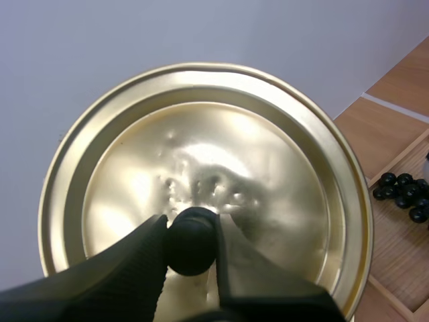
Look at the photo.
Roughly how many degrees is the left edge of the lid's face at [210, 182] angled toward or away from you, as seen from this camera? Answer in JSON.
{"direction": "away", "degrees": 8}

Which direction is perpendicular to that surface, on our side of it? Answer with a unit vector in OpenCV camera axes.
[-0.12, -0.02, -0.99]

